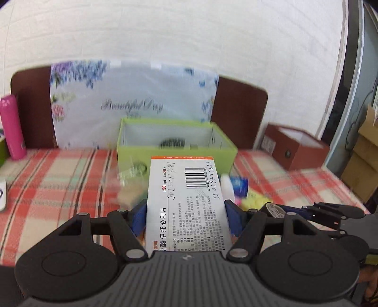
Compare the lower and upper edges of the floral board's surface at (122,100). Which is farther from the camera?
the lower edge
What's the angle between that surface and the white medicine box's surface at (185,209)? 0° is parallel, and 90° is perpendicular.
82°
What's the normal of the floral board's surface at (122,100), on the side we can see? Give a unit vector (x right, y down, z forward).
(0.29, 0.50, -0.81)
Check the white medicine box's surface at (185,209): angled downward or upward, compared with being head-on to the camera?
upward
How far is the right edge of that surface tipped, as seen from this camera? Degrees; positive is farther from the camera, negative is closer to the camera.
4
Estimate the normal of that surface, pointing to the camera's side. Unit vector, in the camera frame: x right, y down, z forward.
(0.07, -0.78, -0.62)
